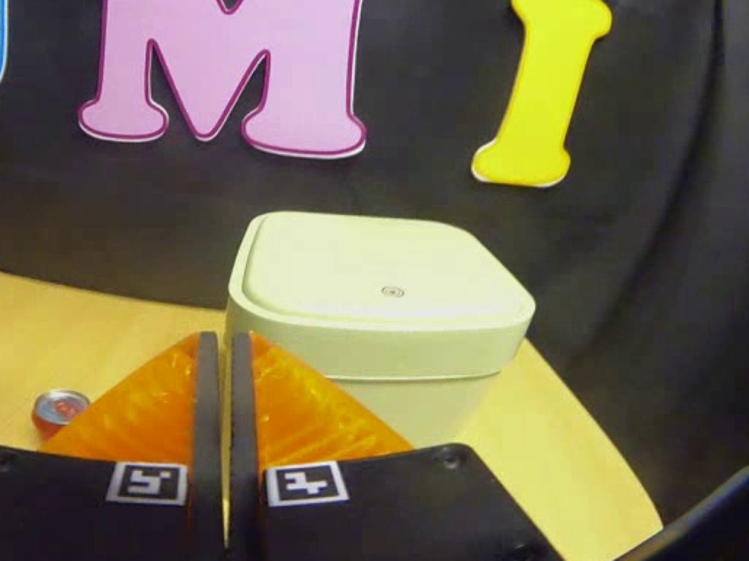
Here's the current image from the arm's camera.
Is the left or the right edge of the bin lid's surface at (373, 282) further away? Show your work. Normal (right, down, forward): [0.17, -0.88, -0.45]
Result: right
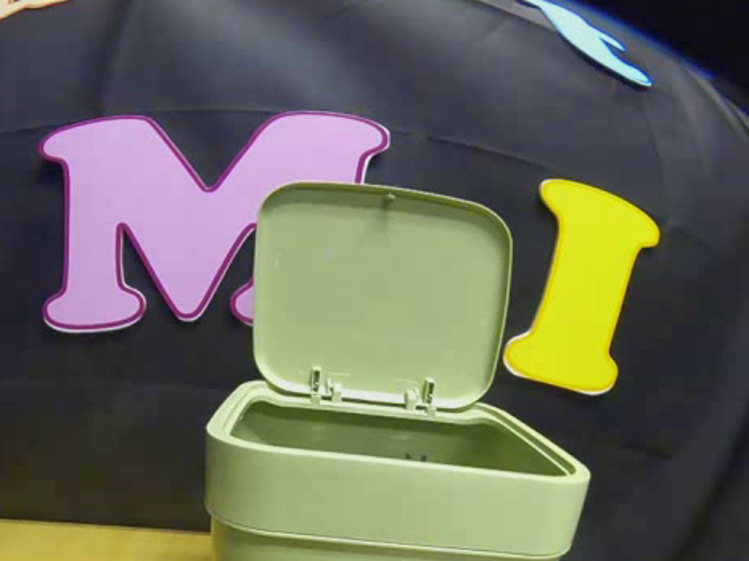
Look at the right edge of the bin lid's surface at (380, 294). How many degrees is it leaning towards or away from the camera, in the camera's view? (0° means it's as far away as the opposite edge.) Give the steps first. Normal (right, down, forward): [0.11, 0.00, -0.99]
Result: 7 degrees away
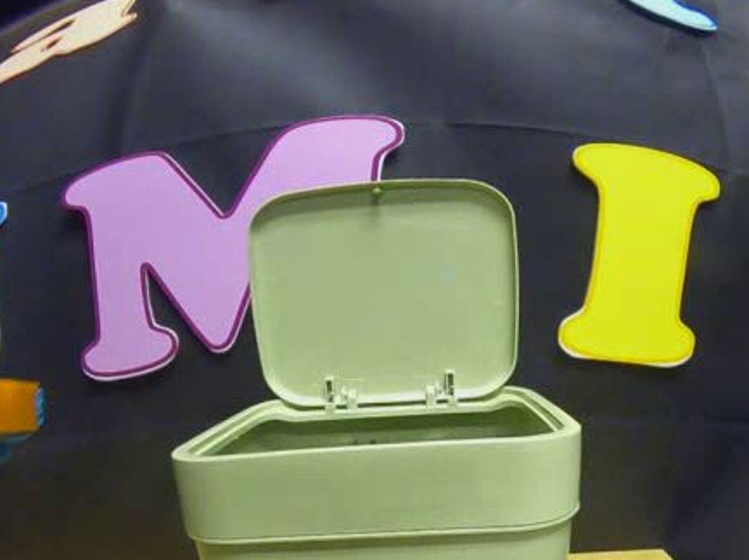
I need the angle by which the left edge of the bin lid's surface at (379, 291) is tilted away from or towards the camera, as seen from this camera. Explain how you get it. Normal (right, down, forward): [-0.08, -0.04, -1.00]
Result: 4 degrees away
